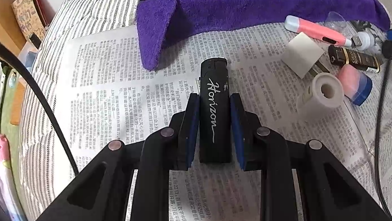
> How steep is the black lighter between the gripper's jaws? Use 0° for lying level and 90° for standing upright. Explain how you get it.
Ends: upper x=212, y=57; lower x=216, y=163
Axis, lower to upper (right, down, forward): x=0.00, y=-0.98, z=0.21
Up: x=-0.08, y=-0.33, z=-0.94
Result: 7 deg.
